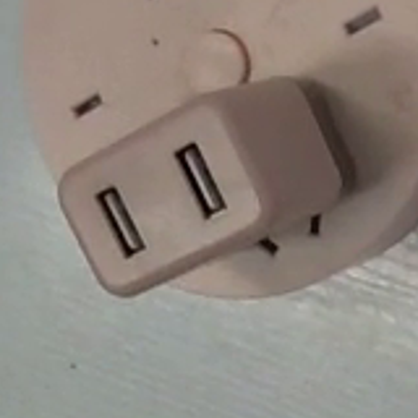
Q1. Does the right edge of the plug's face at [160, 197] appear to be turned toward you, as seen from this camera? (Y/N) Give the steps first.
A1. Normal (right, down, forward): (-0.42, 0.13, -0.90)
Result: Y

